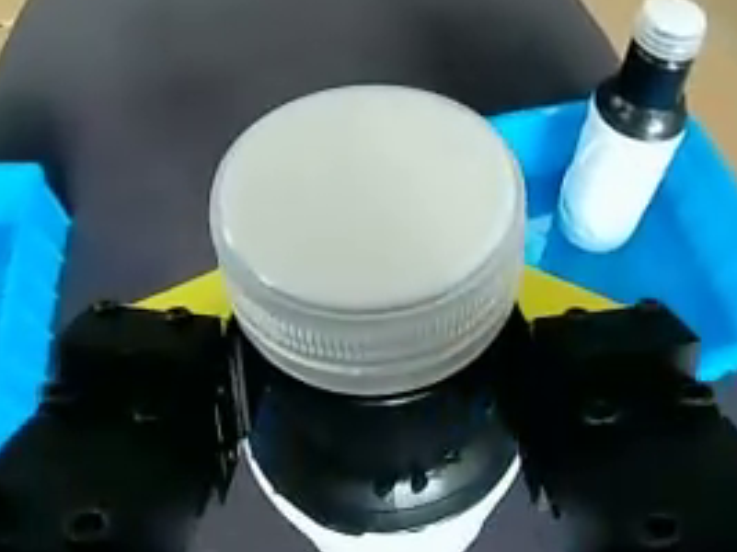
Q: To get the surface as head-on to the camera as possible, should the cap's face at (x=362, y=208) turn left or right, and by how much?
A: turn it 2° right
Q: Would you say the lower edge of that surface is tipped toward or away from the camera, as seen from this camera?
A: toward the camera
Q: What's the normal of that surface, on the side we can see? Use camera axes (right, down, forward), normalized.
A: (-0.03, -0.42, -0.91)
